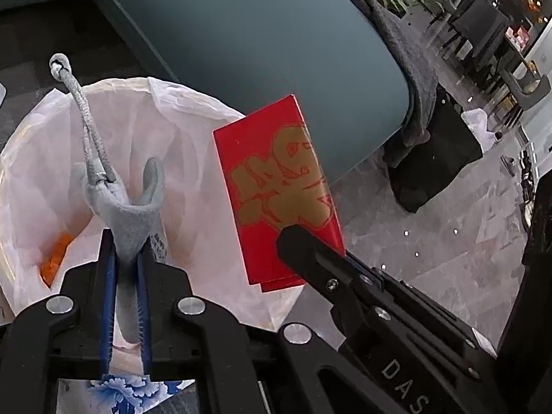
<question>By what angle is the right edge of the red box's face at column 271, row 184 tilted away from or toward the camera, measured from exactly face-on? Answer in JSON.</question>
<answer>{"direction": "toward", "degrees": 26}</answer>
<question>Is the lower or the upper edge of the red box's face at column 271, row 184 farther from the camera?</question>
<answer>the upper edge</answer>
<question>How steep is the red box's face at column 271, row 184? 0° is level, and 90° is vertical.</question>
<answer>61°</answer>
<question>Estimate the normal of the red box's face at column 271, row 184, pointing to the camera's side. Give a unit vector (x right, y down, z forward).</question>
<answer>x=-0.42, y=-0.11, z=-0.90</answer>
